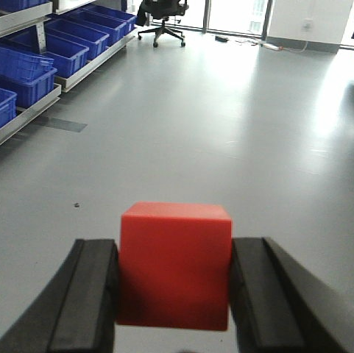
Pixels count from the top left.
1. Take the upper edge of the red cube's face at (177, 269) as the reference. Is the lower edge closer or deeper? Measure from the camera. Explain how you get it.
Normal (right, down, forward): [0.04, 0.22, -0.97]
Result: Deeper
